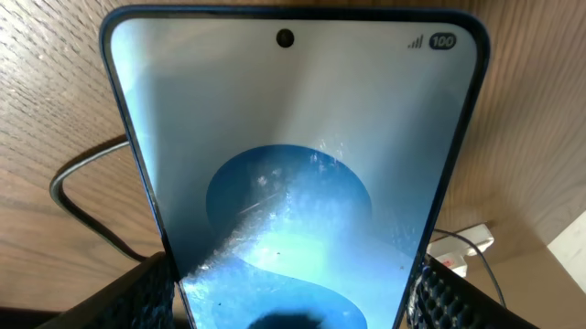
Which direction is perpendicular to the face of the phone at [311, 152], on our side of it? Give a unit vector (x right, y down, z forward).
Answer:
x=-0.06, y=0.46, z=-0.89
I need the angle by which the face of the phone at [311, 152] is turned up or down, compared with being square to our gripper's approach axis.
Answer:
1° down
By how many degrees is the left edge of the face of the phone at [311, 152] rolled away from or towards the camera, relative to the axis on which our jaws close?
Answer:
3° away
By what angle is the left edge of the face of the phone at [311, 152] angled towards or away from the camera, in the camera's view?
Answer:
0°
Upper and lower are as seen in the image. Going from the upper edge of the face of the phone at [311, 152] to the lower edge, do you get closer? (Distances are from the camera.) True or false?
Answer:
False
